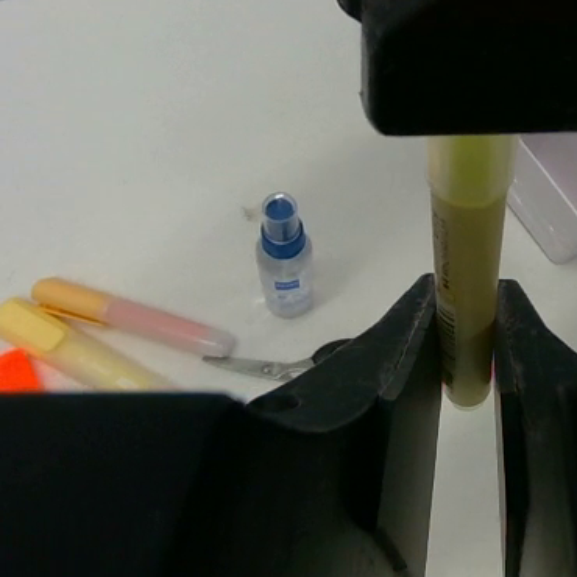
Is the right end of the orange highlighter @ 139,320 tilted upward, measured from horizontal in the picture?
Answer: No
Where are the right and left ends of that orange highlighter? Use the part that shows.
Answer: 233,349 and 33,287
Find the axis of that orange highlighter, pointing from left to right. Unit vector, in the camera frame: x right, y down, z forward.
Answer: x=0.94, y=0.34, z=-0.03
